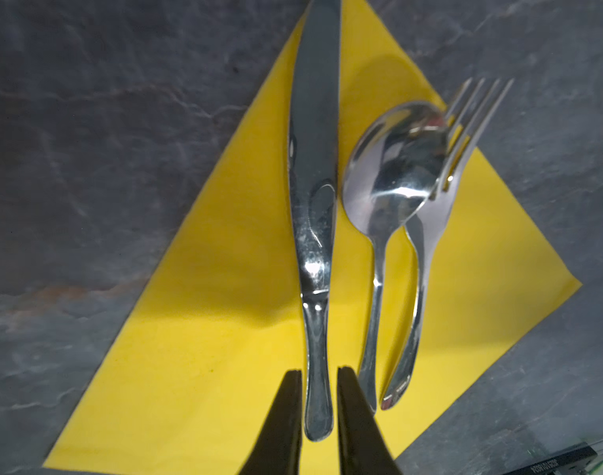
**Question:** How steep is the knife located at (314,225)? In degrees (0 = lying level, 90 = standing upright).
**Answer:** 1 degree

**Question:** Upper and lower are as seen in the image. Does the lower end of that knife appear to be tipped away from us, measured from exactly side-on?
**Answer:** yep

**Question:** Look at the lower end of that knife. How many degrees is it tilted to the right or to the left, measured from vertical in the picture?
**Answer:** 0 degrees

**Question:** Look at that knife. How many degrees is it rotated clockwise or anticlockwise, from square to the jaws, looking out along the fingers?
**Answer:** anticlockwise by 1 degree

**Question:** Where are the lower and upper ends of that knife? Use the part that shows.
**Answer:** (316,441) and (312,0)

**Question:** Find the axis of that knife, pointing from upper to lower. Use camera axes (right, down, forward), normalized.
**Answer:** x=0.03, y=0.89, z=0.46

